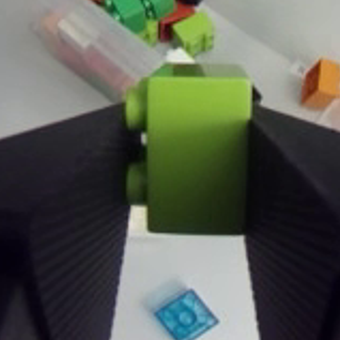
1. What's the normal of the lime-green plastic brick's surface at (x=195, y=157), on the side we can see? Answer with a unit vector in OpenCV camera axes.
(-0.07, 0.29, -0.95)
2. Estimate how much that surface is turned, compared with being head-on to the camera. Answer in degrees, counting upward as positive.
-15
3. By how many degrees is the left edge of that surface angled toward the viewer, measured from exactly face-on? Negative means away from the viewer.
-1
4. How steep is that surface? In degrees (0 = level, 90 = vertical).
34 degrees.
